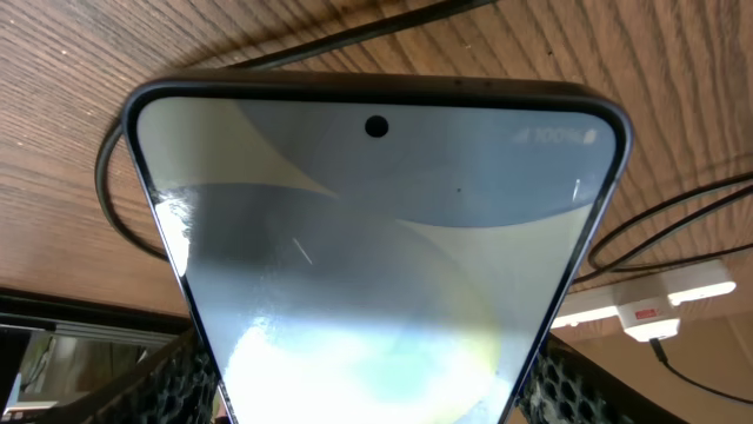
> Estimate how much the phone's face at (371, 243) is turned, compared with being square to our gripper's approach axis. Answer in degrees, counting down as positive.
6
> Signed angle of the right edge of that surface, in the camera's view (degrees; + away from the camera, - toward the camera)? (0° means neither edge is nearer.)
-3
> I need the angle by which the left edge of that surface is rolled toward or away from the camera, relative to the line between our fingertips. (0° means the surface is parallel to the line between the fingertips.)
away from the camera by 1 degree
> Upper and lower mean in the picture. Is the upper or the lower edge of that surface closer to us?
the upper edge
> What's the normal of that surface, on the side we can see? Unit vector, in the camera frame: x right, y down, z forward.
[-0.03, 0.53, -0.85]
